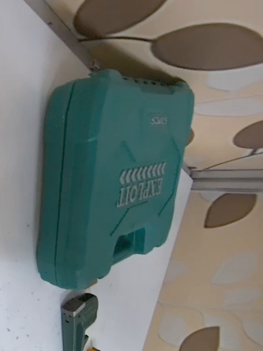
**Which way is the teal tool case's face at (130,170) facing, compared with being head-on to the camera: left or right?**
right

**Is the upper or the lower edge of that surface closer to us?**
upper

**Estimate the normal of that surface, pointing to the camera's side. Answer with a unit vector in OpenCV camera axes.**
x=0.93, y=0.09, z=-0.36

